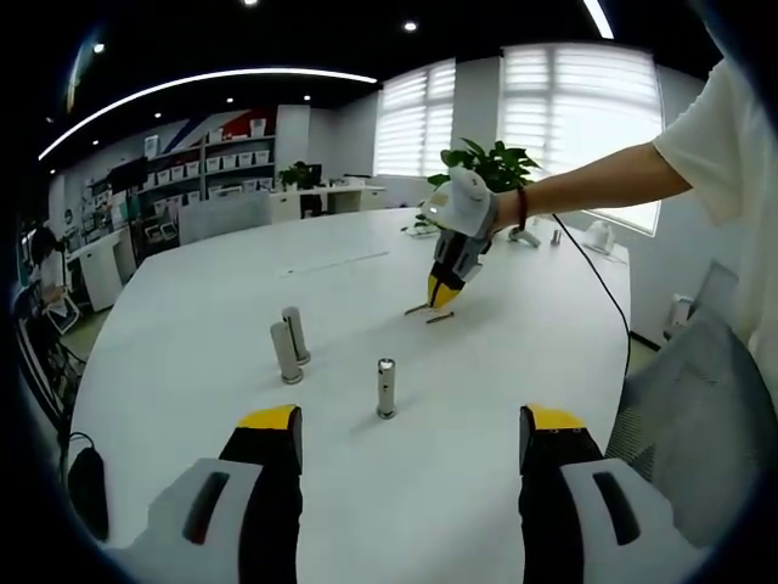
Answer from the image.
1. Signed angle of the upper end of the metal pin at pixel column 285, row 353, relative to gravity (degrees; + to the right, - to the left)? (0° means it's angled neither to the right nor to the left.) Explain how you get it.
Ends: upper column 278, row 322; lower column 294, row 383
Axis, lower to upper (right, down, forward): x=0.02, y=-0.91, z=-0.42
Up: x=0.03, y=-0.89, z=-0.45
Result: 0
